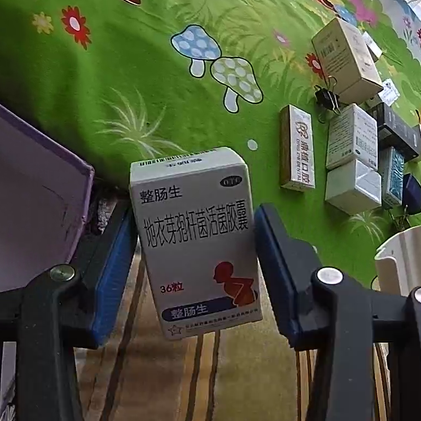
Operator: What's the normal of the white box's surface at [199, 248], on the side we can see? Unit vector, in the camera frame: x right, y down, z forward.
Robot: [0.21, 0.25, -0.94]
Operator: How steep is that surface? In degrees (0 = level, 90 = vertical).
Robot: 31°.
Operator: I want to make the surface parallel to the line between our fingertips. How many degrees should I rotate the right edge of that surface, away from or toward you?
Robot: Turn it 9° toward me.
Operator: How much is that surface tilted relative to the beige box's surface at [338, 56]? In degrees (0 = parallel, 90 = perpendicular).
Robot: 73°.
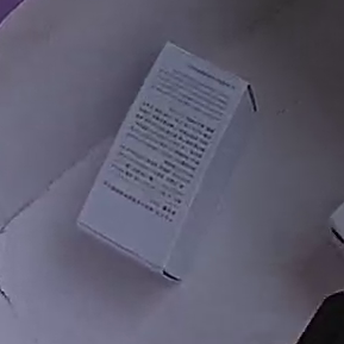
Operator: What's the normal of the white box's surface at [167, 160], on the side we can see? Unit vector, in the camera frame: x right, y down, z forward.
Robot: [-0.21, -0.26, -0.94]
